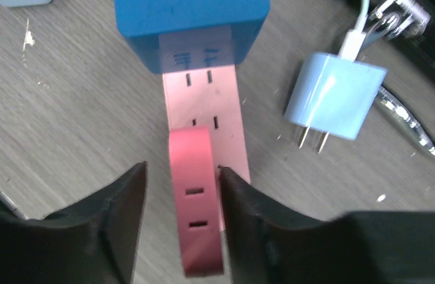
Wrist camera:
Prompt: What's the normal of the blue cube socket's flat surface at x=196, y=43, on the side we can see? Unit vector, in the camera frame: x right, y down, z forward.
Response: (0.12, 0.99, 0.00)

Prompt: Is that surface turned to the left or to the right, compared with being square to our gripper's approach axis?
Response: right

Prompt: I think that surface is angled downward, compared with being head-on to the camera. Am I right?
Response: yes

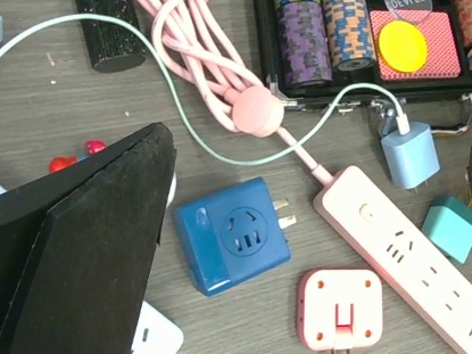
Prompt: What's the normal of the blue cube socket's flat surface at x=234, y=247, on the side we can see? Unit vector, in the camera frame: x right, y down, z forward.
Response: (0.20, -0.11, -0.97)

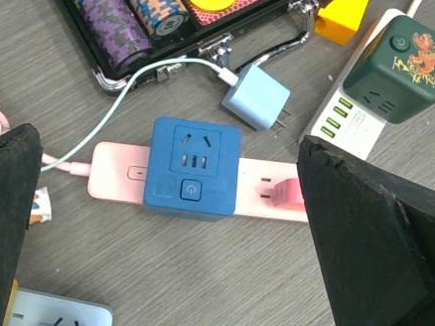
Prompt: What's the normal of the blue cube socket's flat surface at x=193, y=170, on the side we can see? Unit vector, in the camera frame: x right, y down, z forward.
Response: (0.16, -0.18, -0.97)

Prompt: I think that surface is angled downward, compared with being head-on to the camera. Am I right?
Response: no

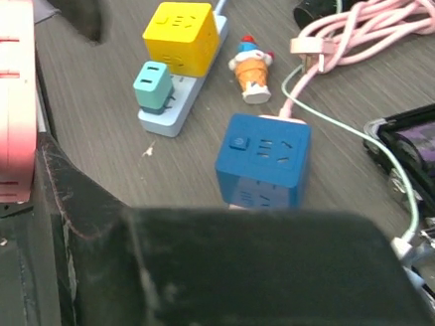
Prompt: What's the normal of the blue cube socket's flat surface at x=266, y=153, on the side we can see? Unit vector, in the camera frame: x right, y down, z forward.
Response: (-0.11, -0.50, -0.86)

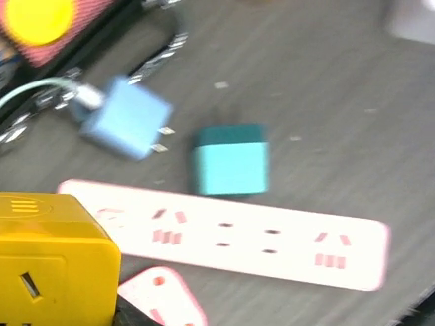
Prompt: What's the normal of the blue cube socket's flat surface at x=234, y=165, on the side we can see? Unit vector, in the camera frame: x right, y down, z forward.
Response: (0.30, -0.15, -0.94)

